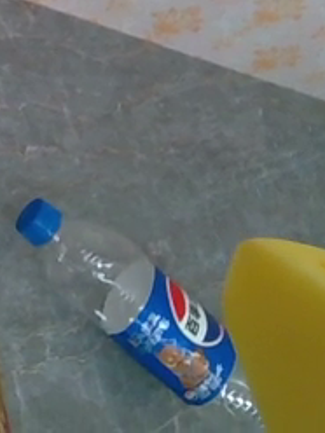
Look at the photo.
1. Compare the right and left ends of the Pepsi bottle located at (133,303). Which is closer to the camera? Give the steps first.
Ends: right (266,421); left (25,206)
Axis, left to right (right, down, forward): (0.70, 0.62, 0.35)
Result: left
